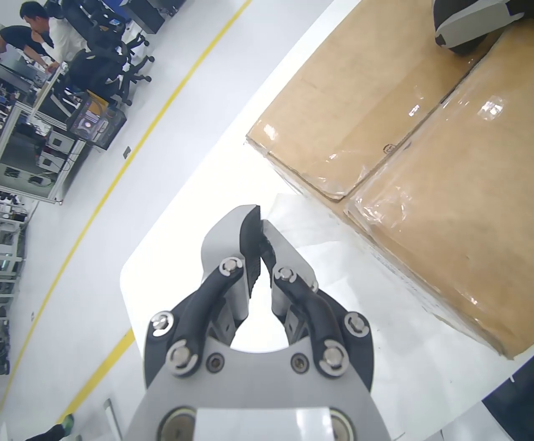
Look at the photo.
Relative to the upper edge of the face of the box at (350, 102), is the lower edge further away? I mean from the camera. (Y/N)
N
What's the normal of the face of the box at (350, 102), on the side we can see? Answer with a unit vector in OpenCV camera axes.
x=-0.39, y=-0.19, z=-0.90
